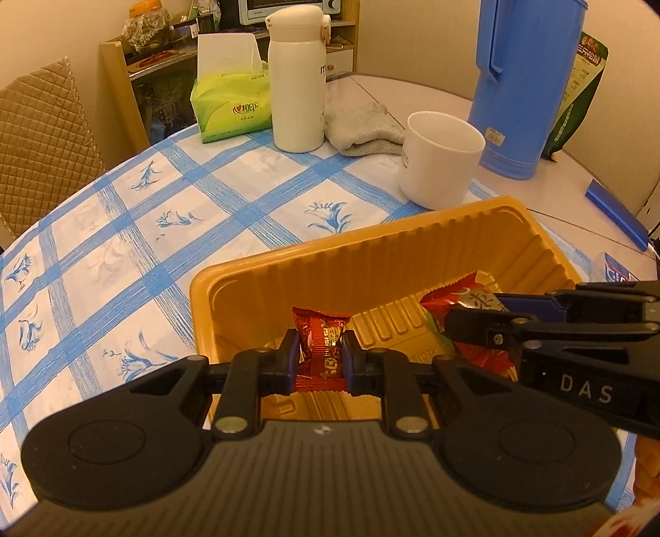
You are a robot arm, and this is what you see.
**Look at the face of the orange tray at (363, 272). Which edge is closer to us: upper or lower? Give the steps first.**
Normal (right, down, forward): [0.34, 0.58, -0.74]
Result: upper

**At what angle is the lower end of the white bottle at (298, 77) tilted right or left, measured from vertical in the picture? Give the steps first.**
Ends: lower (298, 152); upper (298, 4)
Result: 0°

